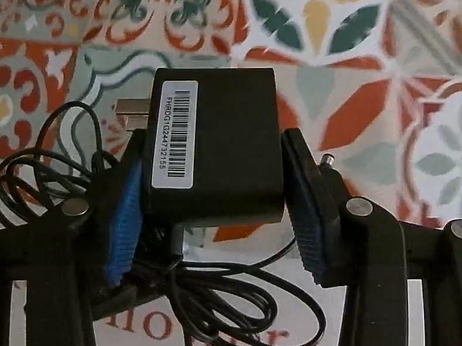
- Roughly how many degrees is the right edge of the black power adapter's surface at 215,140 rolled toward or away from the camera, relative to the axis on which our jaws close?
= toward by 1°
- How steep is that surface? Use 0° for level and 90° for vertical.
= 16°
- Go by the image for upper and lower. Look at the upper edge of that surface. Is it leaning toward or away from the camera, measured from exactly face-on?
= away
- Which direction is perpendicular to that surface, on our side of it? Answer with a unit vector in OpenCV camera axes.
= [0.02, -0.35, -0.94]
